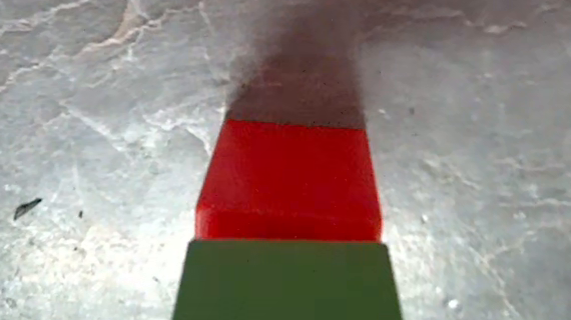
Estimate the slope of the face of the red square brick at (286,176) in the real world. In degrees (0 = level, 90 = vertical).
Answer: 87 degrees
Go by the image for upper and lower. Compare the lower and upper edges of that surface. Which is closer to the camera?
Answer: lower
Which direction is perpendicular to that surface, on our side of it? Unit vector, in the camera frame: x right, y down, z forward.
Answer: x=0.05, y=-0.88, z=-0.46
